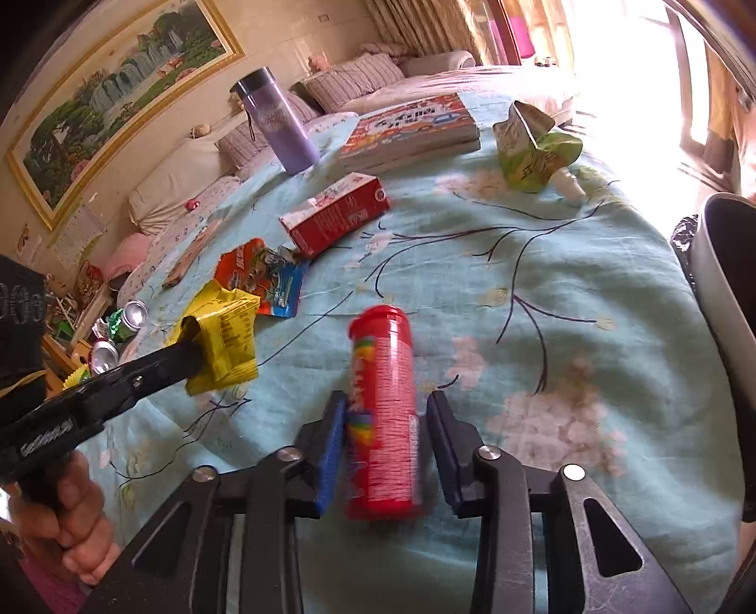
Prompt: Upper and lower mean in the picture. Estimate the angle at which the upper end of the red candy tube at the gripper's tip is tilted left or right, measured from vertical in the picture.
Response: 2° left

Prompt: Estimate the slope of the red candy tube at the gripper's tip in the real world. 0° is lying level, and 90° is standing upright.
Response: 0°

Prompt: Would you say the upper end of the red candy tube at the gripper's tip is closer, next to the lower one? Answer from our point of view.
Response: No

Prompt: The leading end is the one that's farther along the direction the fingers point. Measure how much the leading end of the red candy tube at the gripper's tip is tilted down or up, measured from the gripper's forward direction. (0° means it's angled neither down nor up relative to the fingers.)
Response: 37° up

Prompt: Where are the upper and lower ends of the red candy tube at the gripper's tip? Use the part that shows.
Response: (380,304) and (386,519)

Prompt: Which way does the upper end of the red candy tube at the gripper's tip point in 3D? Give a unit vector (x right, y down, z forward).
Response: (-0.01, -0.75, 0.66)

